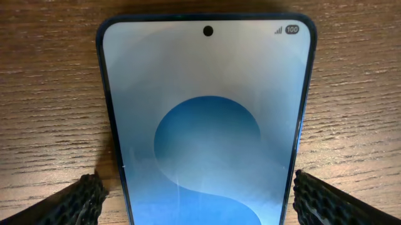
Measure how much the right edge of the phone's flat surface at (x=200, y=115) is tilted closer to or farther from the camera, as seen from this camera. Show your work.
Normal (right, down, forward): x=0.04, y=0.35, z=-0.94
Result: 2° farther from the camera
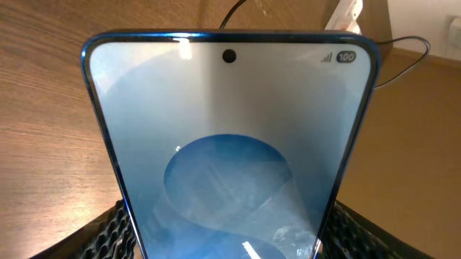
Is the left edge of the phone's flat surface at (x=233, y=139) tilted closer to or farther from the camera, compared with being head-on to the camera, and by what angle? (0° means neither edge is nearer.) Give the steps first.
Normal (right, down, forward): x=-0.02, y=0.48, z=-0.88
Result: 1° farther from the camera
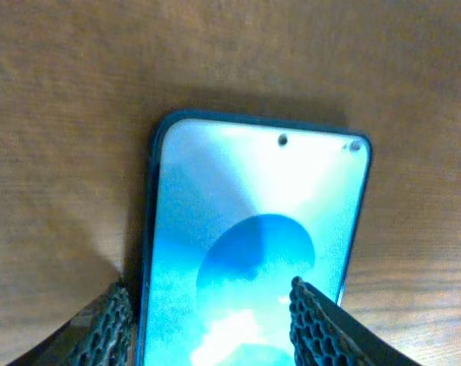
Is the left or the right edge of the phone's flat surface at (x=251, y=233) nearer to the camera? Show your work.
Normal (right, down, forward): x=0.41, y=0.24, z=-0.88
Result: the left edge
